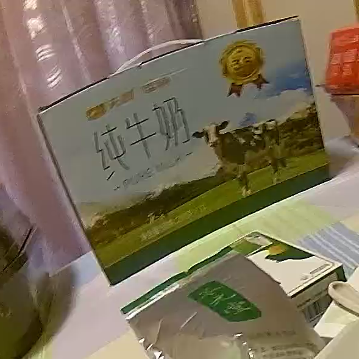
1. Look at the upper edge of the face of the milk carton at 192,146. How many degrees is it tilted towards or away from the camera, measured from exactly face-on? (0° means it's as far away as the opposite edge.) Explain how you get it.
Normal (right, down, forward): [0.21, 0.13, -0.97]
Result: 4 degrees towards the camera.
